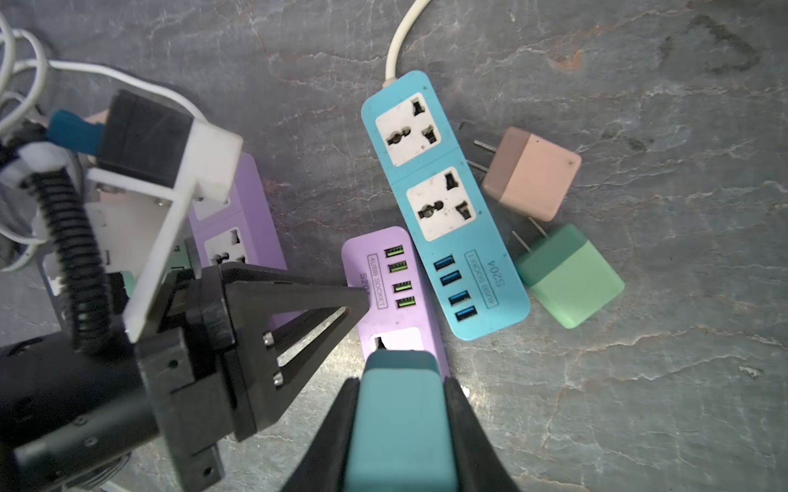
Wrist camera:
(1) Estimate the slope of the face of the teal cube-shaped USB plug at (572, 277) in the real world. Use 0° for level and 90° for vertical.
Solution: 2°.
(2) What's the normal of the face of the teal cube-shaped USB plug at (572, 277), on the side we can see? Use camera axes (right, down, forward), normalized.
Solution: x=-0.23, y=0.05, z=-0.97
